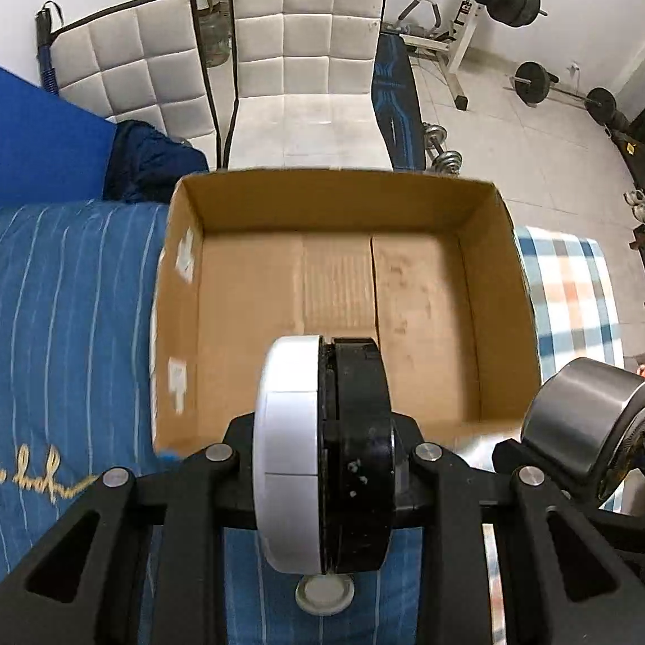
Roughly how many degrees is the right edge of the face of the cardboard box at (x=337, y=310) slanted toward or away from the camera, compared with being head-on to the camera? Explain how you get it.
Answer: Normal (right, down, forward): x=0.09, y=-0.22, z=-0.97
Result: Away by 8 degrees
